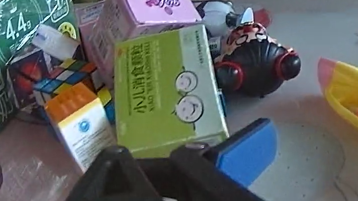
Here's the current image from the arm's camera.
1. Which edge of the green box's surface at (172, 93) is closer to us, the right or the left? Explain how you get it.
Normal (right, down, forward): [-0.31, -0.51, -0.80]
Result: Right
